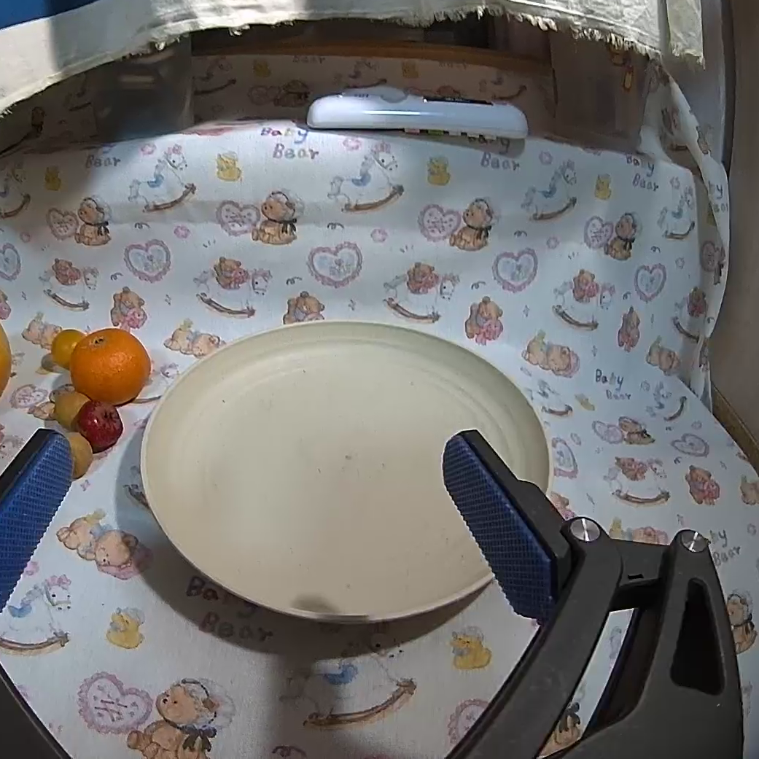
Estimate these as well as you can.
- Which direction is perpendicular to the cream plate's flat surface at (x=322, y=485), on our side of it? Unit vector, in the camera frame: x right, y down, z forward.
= x=0.11, y=-0.77, z=-0.62
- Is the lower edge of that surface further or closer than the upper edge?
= Closer.
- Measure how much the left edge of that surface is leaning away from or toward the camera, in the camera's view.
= 4° toward the camera.
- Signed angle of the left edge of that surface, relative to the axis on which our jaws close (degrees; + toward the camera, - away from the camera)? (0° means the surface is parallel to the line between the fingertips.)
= -3
